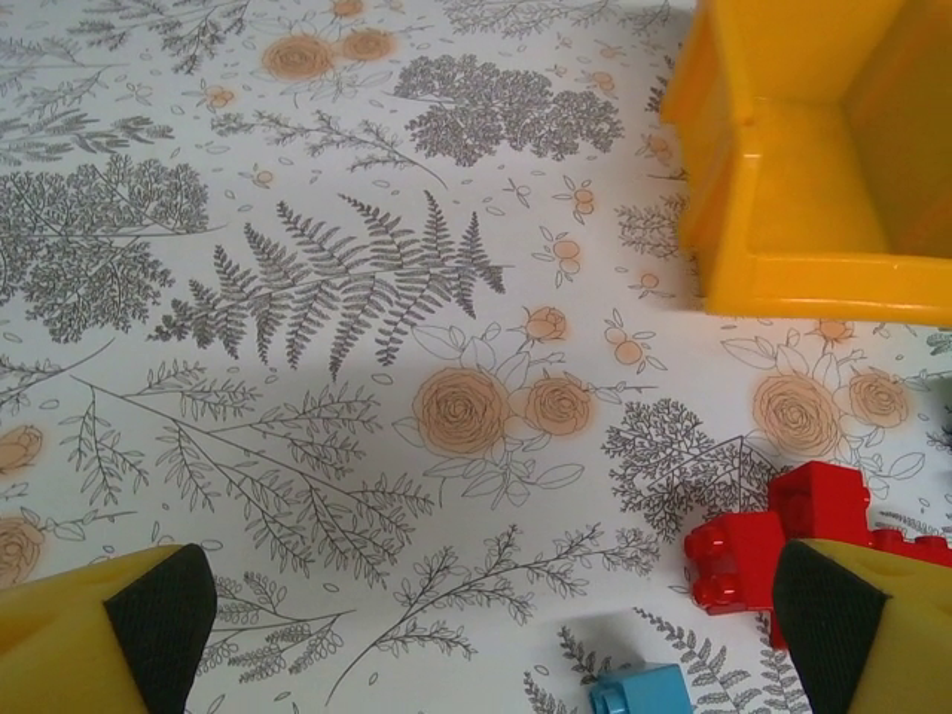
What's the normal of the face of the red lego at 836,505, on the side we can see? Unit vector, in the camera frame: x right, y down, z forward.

x=0.04, y=-0.46, z=-0.89

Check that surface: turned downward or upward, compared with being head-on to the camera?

upward

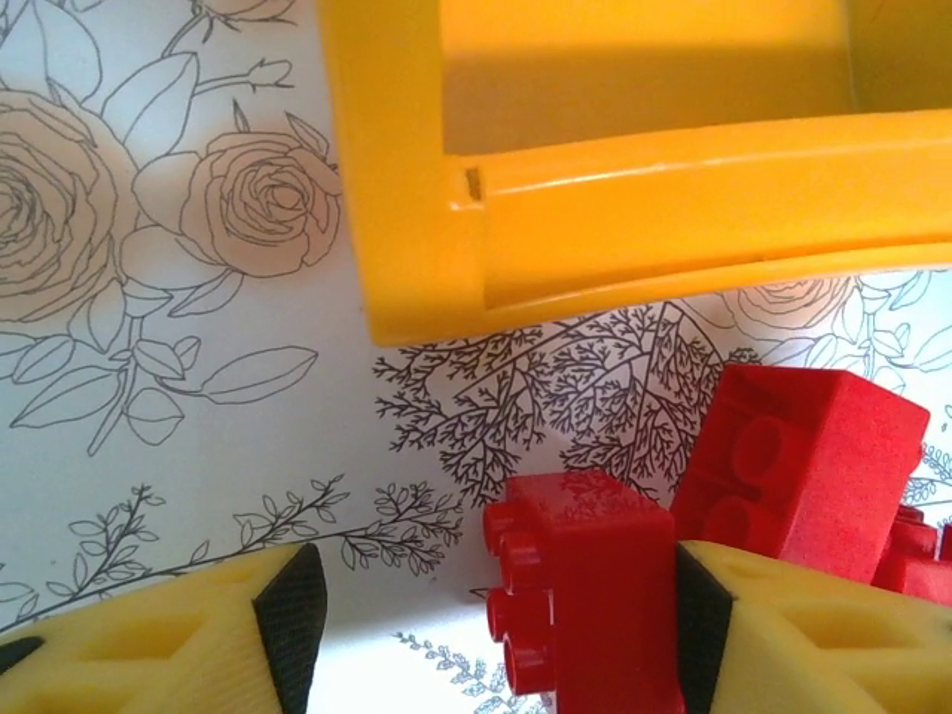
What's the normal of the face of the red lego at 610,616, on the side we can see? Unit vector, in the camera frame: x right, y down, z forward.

x=0.02, y=-0.01, z=-1.00

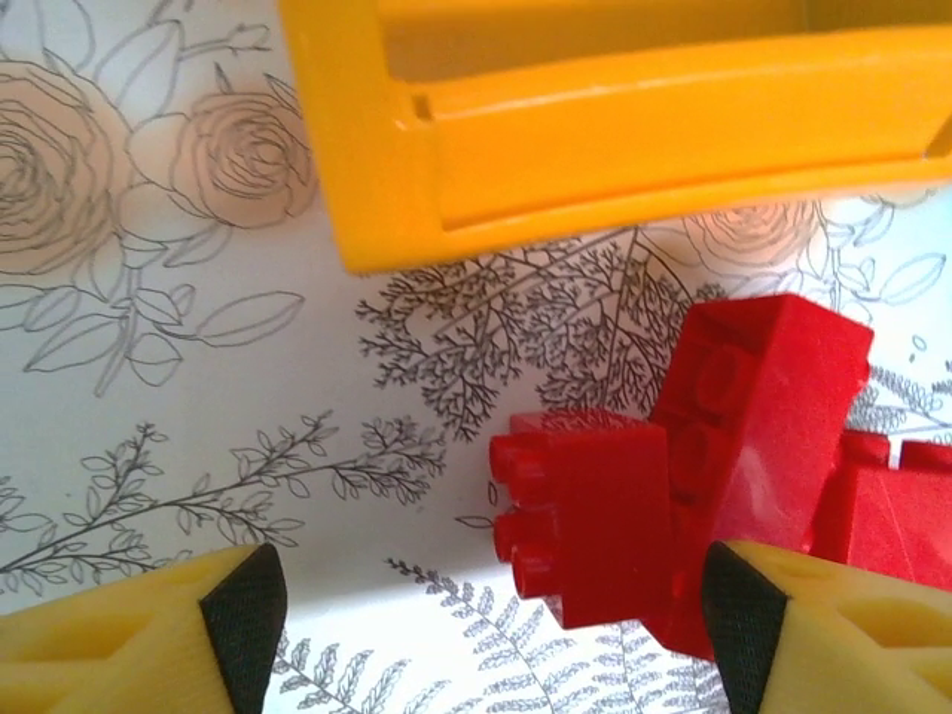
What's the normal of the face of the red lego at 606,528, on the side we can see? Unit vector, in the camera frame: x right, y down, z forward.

x=0.13, y=0.04, z=-0.99

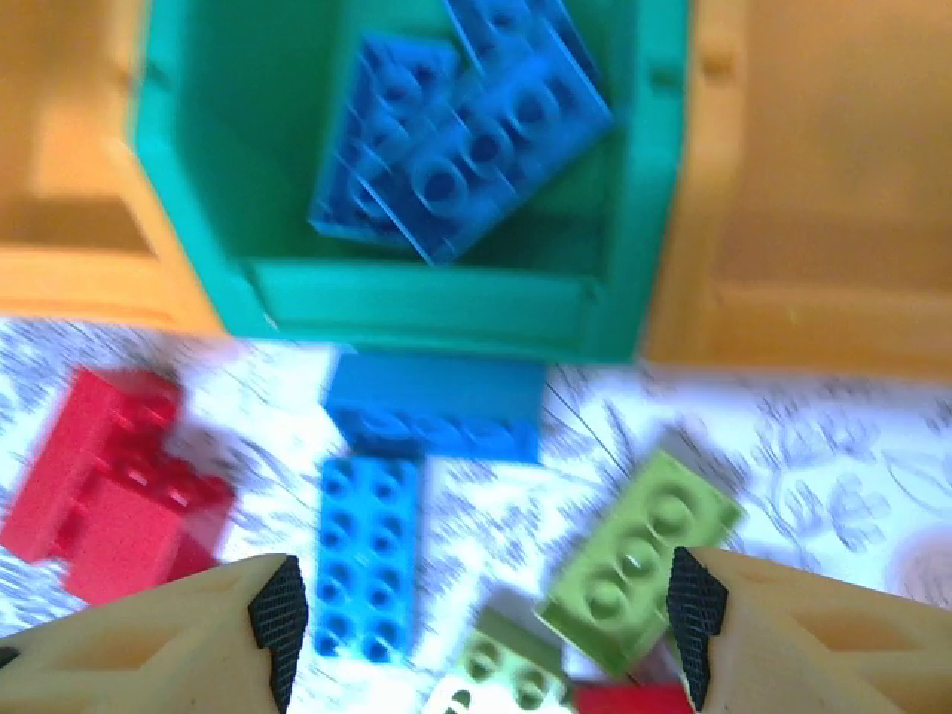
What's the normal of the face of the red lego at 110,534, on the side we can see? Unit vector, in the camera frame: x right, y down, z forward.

x=-0.16, y=-0.07, z=-0.99

